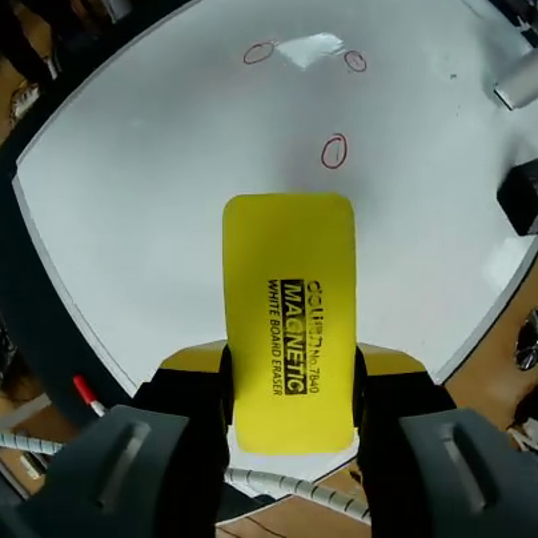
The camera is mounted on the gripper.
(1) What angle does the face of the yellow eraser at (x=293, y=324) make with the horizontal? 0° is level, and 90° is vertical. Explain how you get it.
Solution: Normal (right, down, forward): [-0.09, 0.03, -1.00]
Up: [-0.04, 0.06, -1.00]
Result: 4°.
